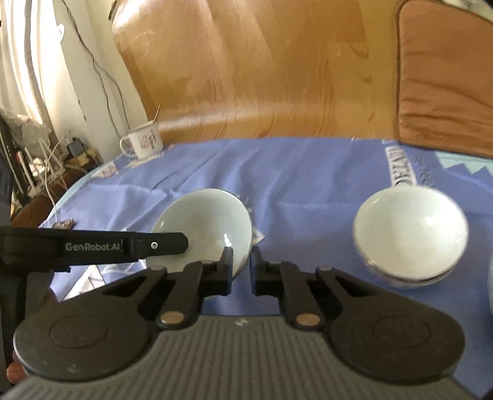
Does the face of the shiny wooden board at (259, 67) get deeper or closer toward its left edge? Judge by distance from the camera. Deeper.
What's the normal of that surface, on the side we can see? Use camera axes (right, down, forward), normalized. [-0.42, 0.59, -0.69]
